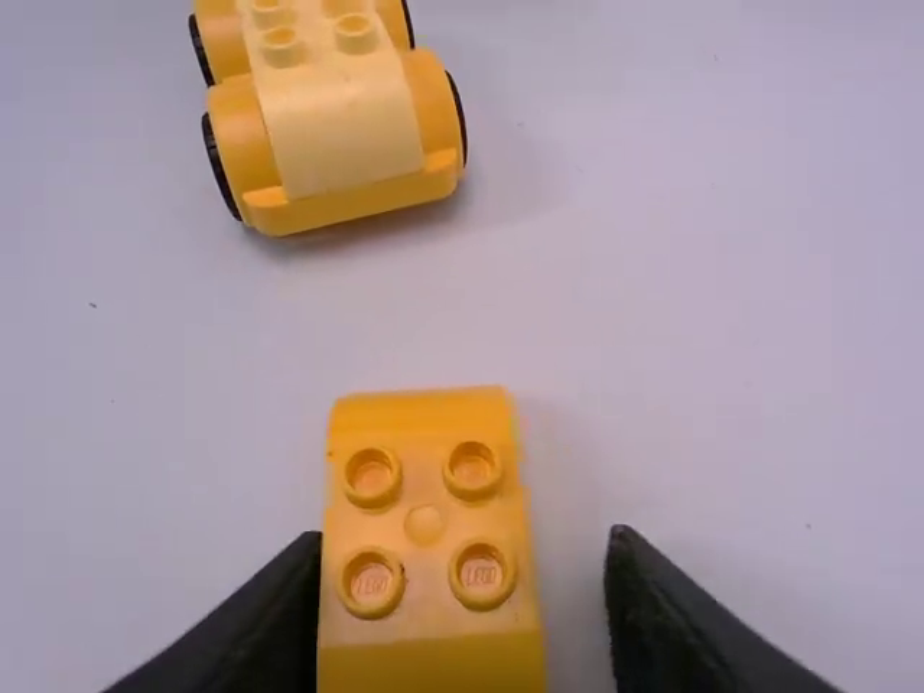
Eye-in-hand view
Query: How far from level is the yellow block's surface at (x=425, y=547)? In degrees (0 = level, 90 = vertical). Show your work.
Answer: Normal (right, down, forward): x=0.00, y=-0.48, z=-0.88
Up: x=0.00, y=-0.55, z=-0.84
Result: 4 deg
